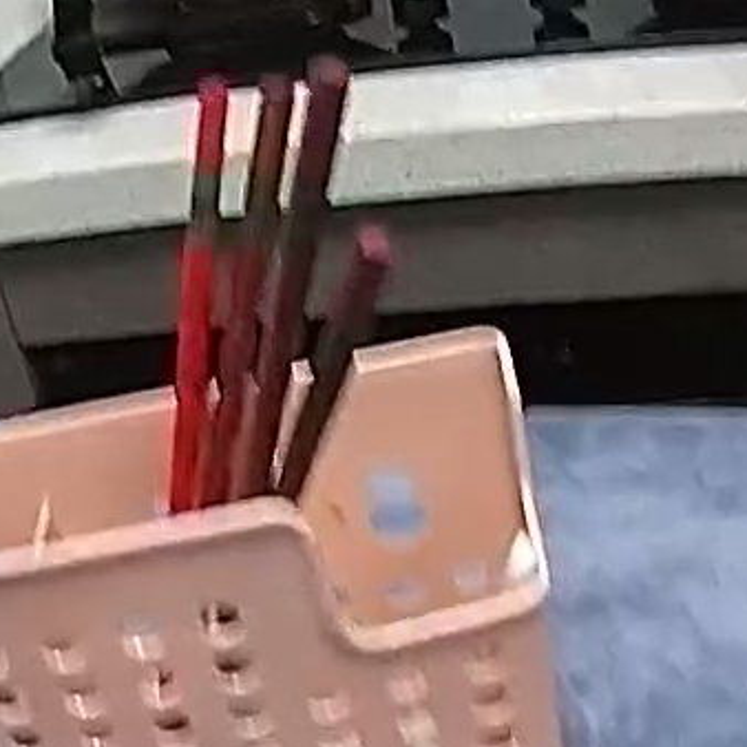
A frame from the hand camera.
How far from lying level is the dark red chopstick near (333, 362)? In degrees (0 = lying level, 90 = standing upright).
61°
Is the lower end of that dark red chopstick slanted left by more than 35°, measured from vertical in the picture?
no
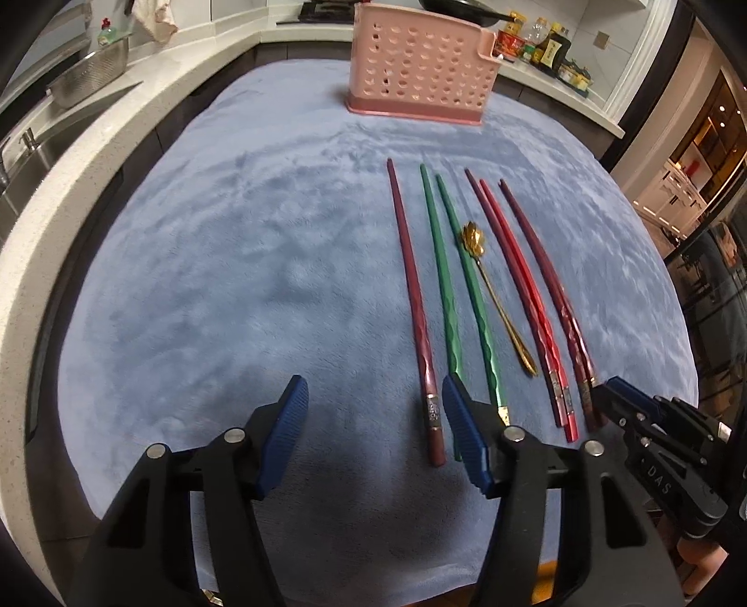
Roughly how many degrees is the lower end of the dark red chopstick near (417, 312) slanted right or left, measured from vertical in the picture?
right by 9°
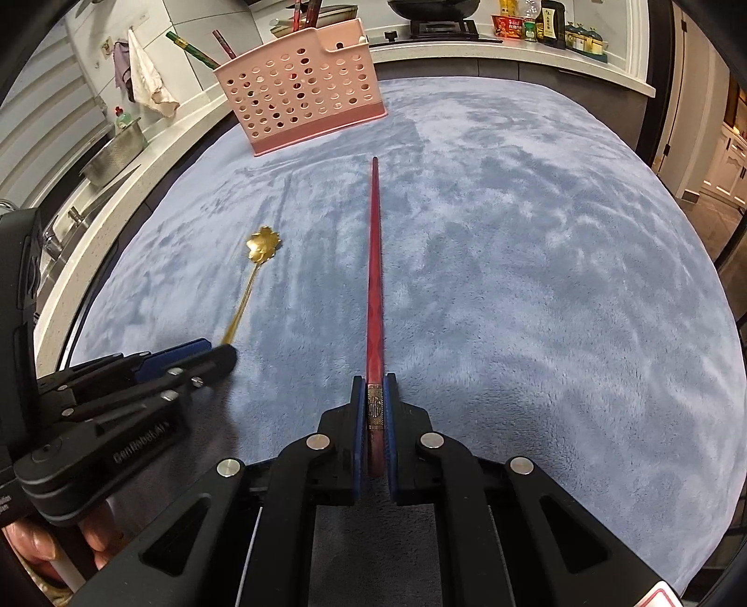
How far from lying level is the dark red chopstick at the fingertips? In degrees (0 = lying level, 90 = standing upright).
2°
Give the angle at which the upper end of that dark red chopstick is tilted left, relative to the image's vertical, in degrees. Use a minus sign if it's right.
0
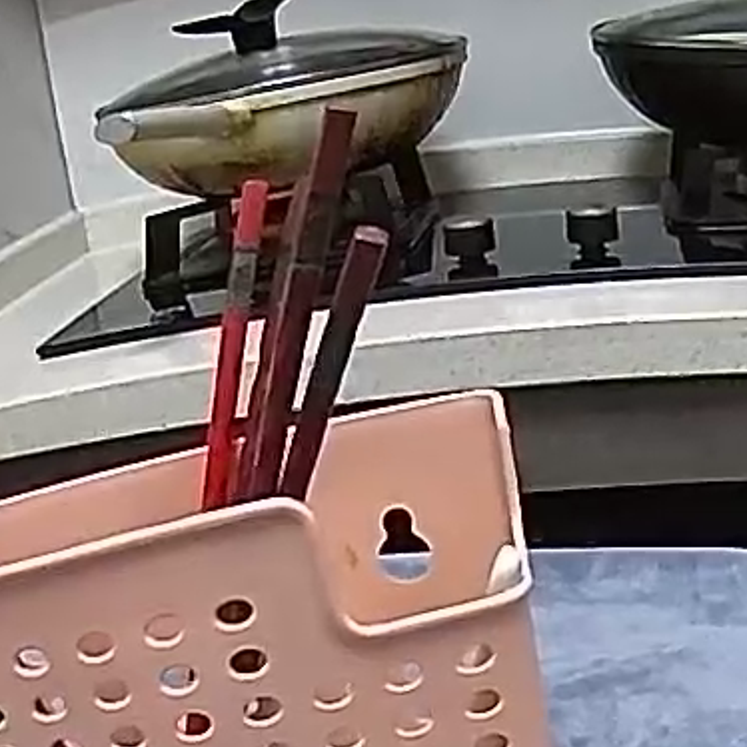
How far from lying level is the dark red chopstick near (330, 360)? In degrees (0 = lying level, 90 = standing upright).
60°
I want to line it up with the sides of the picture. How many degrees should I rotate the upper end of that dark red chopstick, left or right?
turn it left by 17°
